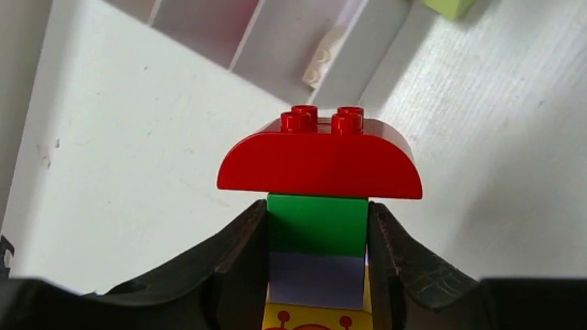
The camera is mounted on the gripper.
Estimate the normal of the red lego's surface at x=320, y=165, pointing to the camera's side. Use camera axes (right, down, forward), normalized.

(-0.19, 0.23, -0.95)

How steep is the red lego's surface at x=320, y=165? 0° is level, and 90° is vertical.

22 deg

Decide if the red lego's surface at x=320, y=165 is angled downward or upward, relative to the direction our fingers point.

up

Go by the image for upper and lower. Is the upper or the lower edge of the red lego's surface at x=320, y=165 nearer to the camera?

upper

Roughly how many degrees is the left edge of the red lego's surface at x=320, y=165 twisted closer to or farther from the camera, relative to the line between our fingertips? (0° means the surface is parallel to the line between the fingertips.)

5 deg farther

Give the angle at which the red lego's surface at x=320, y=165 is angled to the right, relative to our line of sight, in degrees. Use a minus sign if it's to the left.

-8

